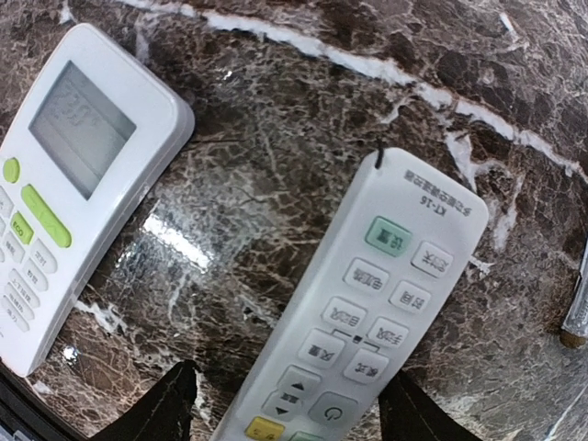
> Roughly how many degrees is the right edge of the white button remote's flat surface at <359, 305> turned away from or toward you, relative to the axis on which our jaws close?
3 deg toward
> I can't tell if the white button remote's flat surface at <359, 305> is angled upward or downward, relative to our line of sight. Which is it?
Down
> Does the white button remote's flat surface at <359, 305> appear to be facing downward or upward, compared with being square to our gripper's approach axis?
Up
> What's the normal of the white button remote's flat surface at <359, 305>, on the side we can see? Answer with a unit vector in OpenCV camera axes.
x=-0.02, y=0.15, z=-0.99
